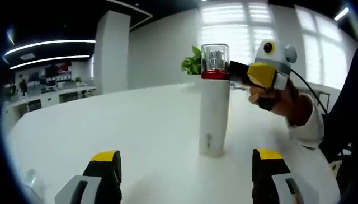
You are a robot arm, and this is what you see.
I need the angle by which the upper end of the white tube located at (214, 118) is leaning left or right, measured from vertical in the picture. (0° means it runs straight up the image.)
4° right
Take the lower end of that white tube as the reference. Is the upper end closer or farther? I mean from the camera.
Closer
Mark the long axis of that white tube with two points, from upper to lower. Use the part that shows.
(215, 79) and (210, 157)
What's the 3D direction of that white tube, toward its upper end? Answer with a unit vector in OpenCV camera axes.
[-0.03, -0.97, -0.23]
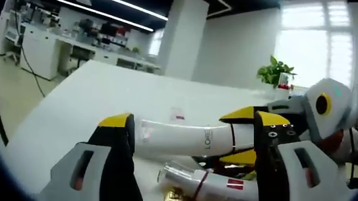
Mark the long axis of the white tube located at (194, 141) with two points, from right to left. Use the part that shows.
(254, 135) and (134, 136)
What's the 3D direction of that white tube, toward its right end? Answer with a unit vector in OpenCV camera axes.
[1.00, 0.03, -0.05]
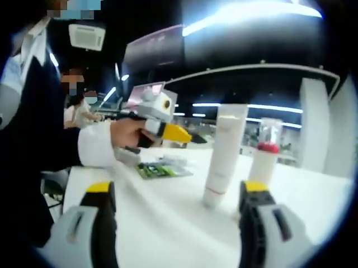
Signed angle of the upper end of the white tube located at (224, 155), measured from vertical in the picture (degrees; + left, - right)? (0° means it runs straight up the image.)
-13
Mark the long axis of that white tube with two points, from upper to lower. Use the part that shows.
(232, 102) and (209, 207)
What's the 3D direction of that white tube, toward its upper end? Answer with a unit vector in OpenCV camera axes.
[0.19, -0.98, 0.01]
